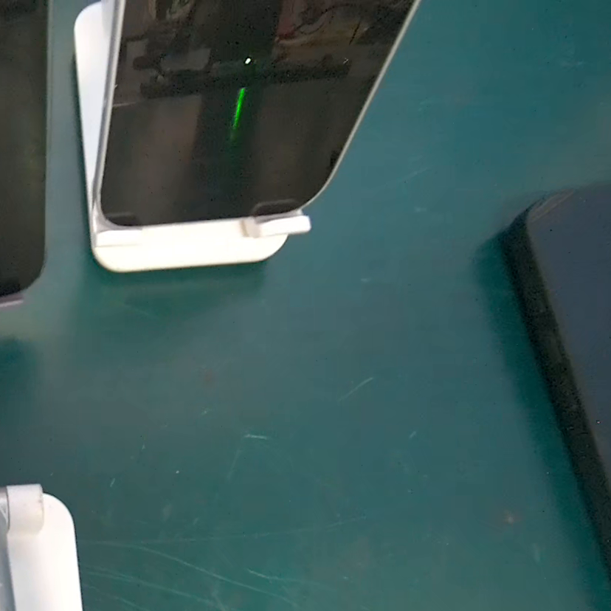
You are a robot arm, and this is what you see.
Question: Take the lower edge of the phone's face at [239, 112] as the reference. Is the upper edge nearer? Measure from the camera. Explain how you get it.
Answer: Normal (right, down, forward): [0.36, 0.69, -0.63]
Result: Yes

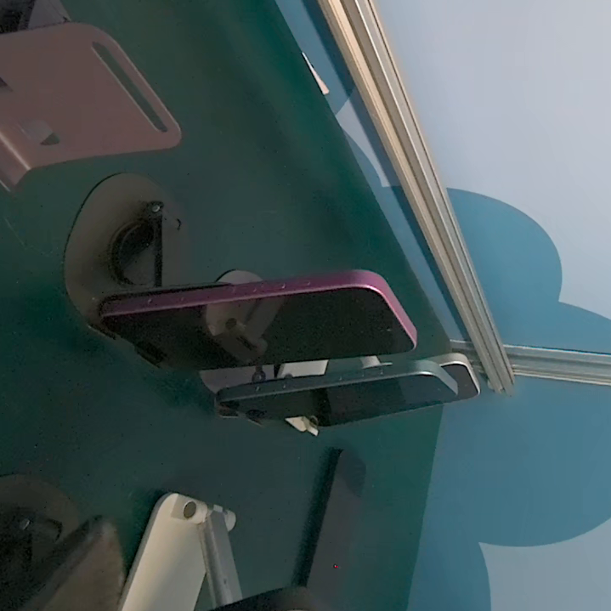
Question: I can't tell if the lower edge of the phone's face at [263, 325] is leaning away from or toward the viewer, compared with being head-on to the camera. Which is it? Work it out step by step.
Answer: Normal (right, down, forward): [-0.14, 0.88, -0.44]
Result: Away

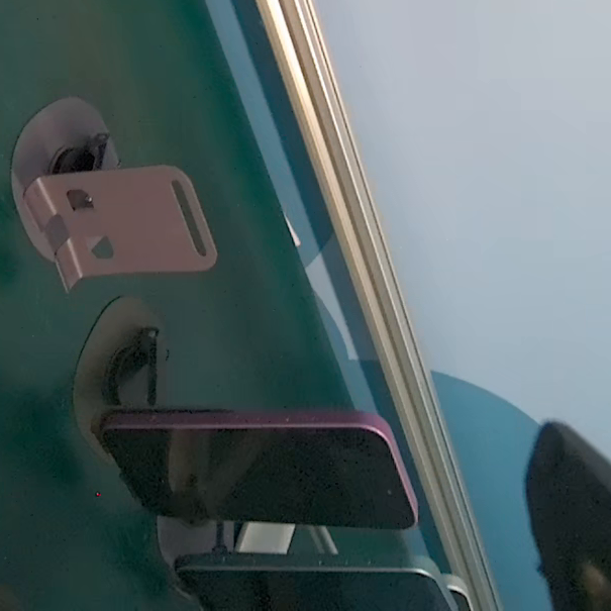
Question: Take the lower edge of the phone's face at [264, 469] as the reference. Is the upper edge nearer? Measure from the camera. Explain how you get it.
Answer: Normal (right, down, forward): [-0.16, 0.71, -0.68]
Result: Yes

